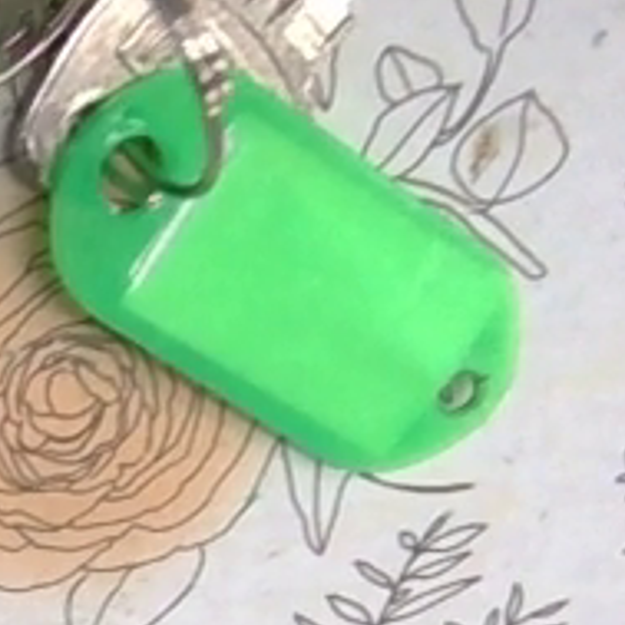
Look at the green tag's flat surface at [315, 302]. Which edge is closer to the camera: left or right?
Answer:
left
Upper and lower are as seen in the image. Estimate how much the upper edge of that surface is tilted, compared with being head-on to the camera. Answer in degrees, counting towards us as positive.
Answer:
14
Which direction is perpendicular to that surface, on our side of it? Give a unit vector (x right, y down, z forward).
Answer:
(0.53, 0.21, -0.82)
